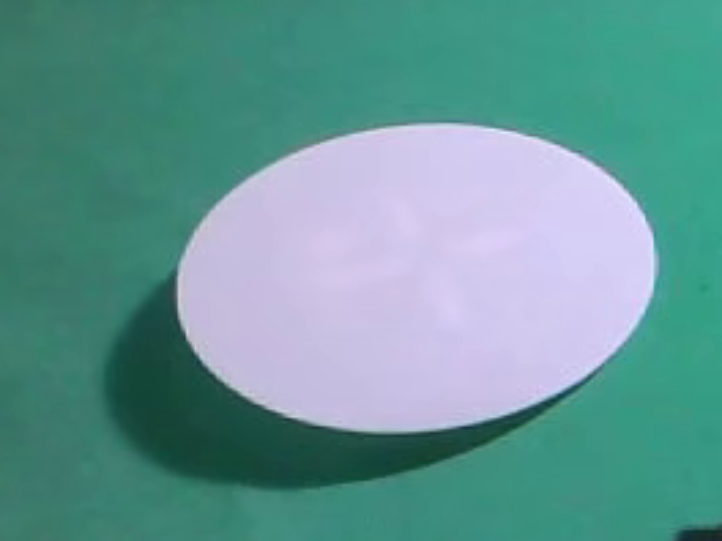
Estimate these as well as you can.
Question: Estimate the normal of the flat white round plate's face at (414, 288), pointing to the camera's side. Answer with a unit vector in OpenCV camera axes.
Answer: x=-0.15, y=-0.74, z=-0.65

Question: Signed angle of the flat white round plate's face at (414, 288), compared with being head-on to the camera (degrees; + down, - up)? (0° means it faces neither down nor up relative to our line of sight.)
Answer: -48

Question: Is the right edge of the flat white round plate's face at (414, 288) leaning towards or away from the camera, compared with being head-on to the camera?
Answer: towards the camera

